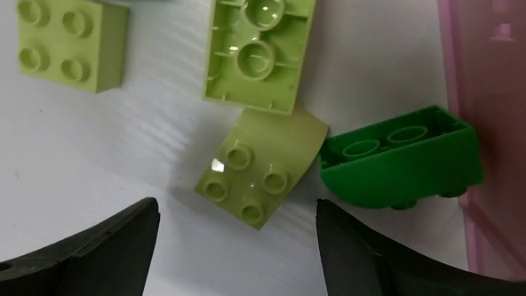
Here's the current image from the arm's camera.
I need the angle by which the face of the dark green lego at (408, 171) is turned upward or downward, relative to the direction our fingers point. up by 27°
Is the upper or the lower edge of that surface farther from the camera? lower
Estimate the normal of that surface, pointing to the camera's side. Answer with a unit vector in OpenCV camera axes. [-0.14, 0.34, -0.93]
